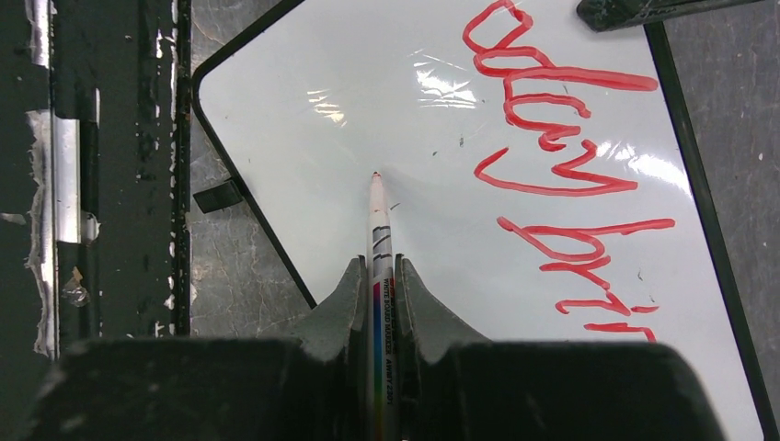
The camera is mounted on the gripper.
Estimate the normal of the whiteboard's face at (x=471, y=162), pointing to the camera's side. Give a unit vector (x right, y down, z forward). [-0.31, 0.40, -0.86]
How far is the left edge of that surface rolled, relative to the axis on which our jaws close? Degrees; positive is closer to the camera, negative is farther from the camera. -18
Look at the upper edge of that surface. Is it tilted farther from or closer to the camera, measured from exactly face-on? Closer.
